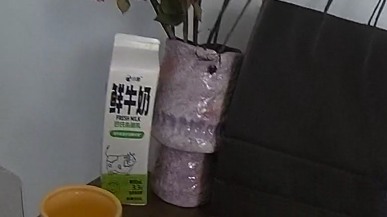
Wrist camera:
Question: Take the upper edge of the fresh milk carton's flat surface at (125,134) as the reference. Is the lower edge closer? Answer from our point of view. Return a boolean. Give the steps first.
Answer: Normal (right, down, forward): (0.25, 0.25, -0.94)
Result: false

